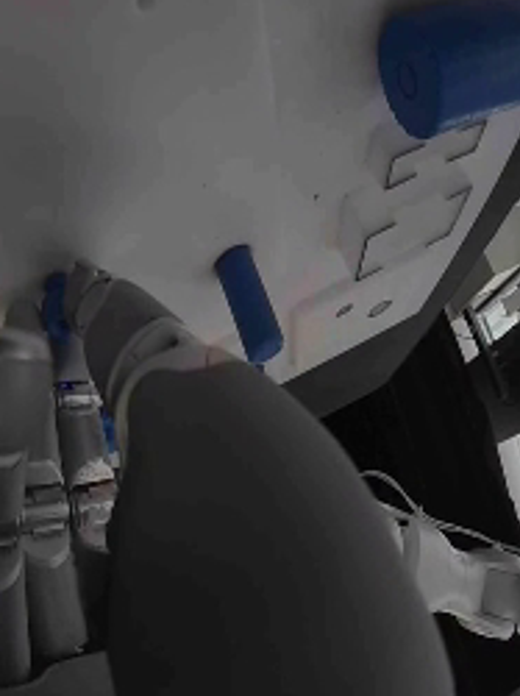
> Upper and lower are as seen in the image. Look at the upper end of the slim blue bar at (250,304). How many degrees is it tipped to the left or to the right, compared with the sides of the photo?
22° to the left
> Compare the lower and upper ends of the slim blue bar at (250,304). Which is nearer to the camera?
The lower end
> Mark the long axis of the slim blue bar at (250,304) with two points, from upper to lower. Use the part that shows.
(228,250) and (271,358)
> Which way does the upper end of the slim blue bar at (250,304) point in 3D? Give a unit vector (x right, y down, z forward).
x=-0.41, y=-0.88, z=0.25
